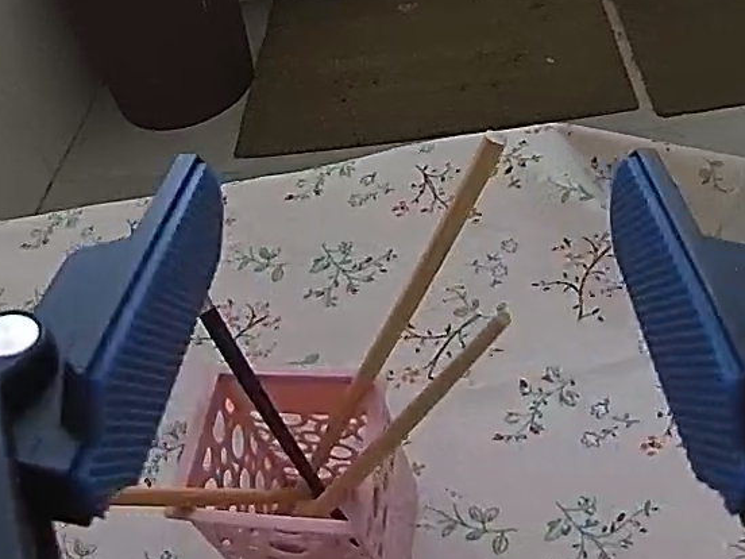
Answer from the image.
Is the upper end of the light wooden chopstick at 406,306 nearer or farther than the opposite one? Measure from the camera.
nearer
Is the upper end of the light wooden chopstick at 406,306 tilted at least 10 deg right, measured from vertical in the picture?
yes
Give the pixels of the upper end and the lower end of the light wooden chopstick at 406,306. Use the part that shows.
496,140 and 311,467
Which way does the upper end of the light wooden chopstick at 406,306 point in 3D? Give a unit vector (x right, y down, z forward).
x=0.36, y=-0.71, z=-0.60
